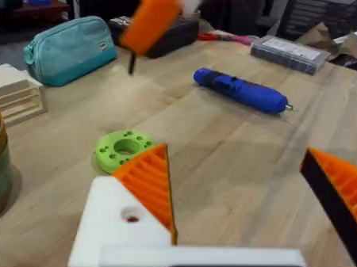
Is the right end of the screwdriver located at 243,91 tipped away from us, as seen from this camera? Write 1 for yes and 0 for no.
0
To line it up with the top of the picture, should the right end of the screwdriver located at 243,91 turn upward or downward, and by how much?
turn it up by 20°
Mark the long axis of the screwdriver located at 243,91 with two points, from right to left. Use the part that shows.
295,110 and 194,73
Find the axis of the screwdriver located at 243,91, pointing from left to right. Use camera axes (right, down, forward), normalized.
[0.78, 0.40, -0.48]
